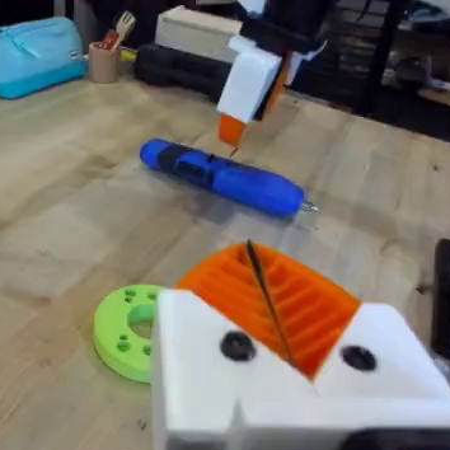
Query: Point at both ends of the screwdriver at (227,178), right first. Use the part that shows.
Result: (317,210) and (141,147)
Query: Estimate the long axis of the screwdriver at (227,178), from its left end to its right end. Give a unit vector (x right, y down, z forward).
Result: x=0.90, y=0.37, z=-0.24
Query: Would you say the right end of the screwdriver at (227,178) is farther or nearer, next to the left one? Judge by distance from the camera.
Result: nearer
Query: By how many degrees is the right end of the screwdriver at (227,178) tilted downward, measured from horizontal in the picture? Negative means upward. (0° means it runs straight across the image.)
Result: 20
